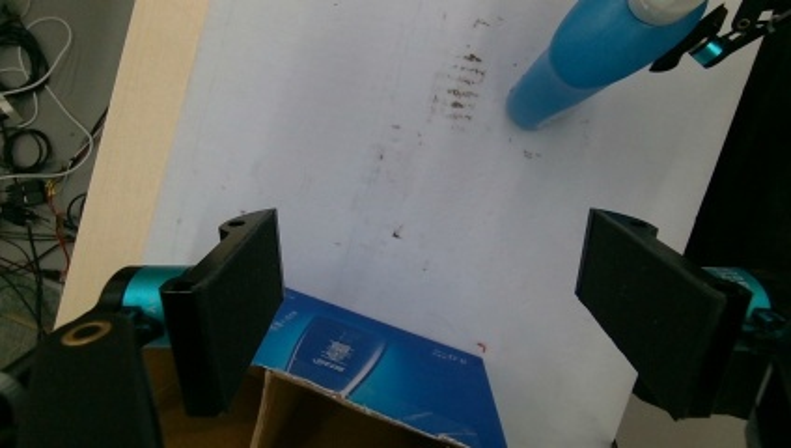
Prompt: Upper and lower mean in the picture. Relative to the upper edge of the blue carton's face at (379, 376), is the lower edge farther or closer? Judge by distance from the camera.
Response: Closer

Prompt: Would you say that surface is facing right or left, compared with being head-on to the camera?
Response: Right

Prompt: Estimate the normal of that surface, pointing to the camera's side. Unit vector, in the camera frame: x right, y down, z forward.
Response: (0.33, -0.94, -0.08)

